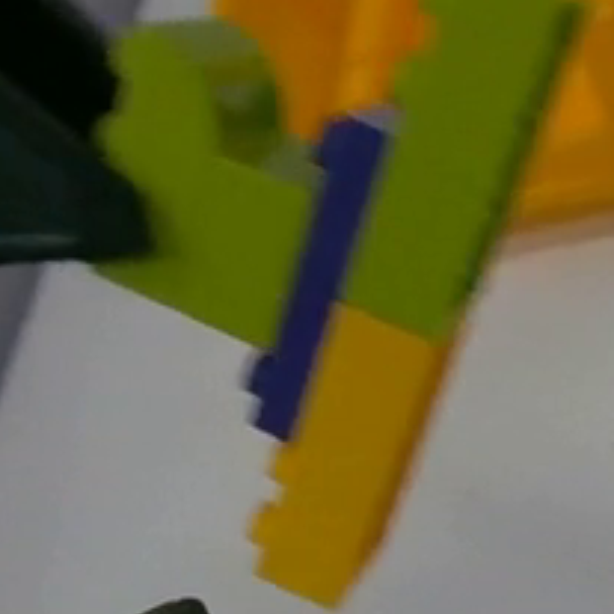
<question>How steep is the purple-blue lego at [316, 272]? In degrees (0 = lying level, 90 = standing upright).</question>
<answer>16 degrees</answer>
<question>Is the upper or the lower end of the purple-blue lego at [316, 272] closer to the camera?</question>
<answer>the upper end</answer>
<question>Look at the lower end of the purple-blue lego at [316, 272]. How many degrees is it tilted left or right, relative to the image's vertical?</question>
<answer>18 degrees left</answer>
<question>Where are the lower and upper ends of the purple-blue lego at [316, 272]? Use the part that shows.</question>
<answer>[265, 436] and [370, 104]</answer>
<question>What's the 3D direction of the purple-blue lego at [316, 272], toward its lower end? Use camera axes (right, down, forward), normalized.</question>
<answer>[-0.29, 0.88, 0.38]</answer>
